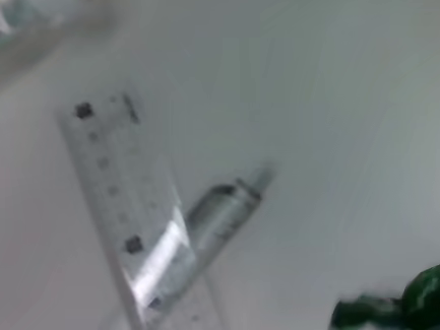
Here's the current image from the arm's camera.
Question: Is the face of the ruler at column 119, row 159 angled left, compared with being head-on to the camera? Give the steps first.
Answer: Normal (right, down, forward): (-0.27, -0.19, -0.94)
Result: yes

